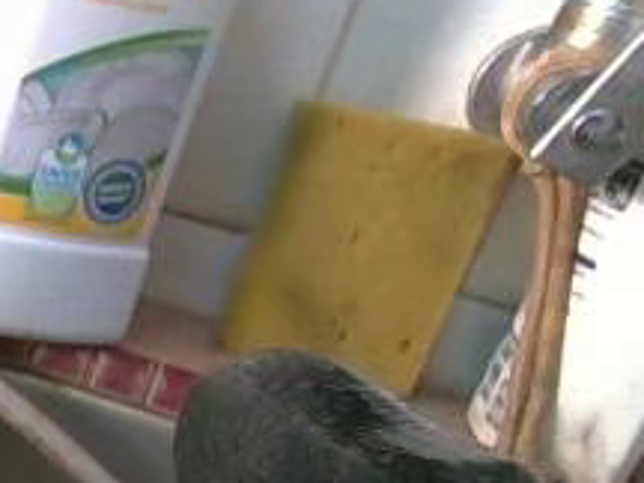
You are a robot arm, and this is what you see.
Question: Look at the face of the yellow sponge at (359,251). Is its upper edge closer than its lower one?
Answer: yep

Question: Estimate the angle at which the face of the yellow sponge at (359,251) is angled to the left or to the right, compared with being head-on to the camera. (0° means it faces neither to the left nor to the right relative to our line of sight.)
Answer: 8° to the right

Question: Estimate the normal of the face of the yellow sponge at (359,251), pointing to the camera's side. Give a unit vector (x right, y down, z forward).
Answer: [0.11, 0.17, -0.98]

